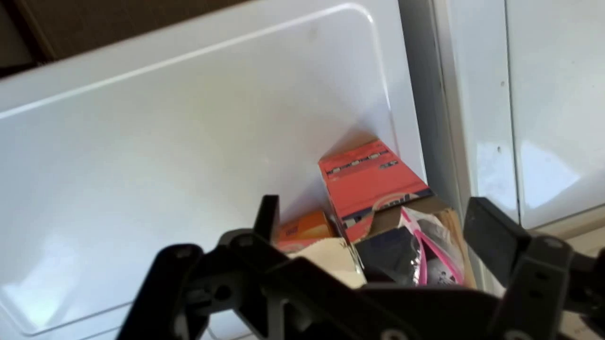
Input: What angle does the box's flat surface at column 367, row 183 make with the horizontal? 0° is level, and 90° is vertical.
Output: 89 degrees
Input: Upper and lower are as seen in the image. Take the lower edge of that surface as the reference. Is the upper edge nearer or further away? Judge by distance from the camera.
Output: further away
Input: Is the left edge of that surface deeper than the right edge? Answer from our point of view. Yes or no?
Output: yes
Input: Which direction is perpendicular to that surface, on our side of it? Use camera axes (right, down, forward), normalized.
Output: (-0.32, -0.87, -0.38)
